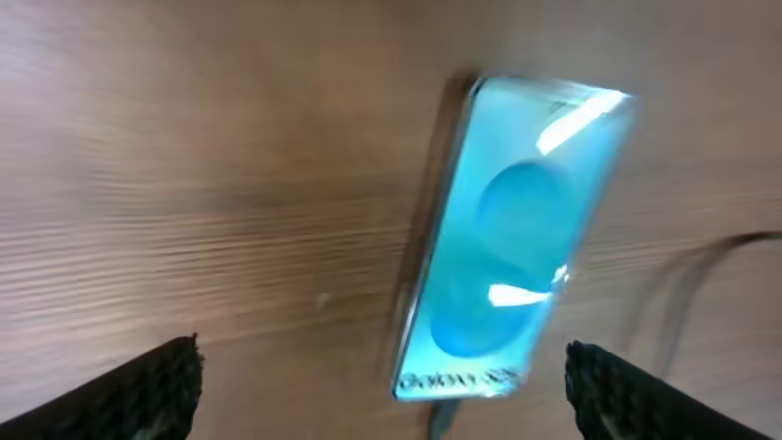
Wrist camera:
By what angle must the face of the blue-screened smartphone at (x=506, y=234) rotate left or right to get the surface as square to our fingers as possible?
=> turn it 16° left
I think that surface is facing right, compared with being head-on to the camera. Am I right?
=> yes
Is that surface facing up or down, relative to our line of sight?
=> down
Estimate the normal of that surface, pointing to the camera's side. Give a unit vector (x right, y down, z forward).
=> [0.26, 0.42, -0.87]
